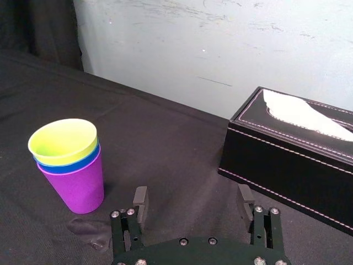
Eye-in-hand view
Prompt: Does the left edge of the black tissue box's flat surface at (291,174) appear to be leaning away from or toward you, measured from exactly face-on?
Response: away from me

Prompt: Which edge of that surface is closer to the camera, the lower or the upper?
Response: the upper edge

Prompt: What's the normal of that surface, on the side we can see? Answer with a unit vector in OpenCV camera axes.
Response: (-0.55, 0.50, -0.67)

